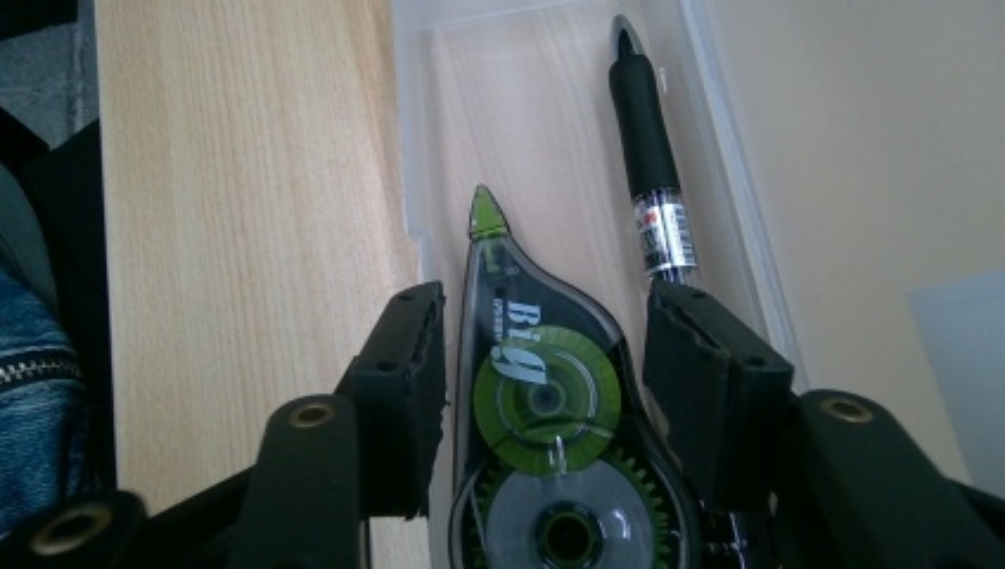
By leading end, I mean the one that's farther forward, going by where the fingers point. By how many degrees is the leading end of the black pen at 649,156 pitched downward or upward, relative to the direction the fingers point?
58 deg up
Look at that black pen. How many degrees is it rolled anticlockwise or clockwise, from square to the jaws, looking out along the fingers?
8 deg anticlockwise
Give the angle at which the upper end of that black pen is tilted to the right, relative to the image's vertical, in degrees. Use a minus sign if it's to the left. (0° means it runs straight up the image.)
-12
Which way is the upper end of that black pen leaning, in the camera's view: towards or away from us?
away
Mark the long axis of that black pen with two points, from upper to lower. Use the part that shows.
619,15 and 676,286
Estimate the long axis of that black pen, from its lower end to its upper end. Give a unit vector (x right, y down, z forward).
x=-0.12, y=-0.96, z=0.23
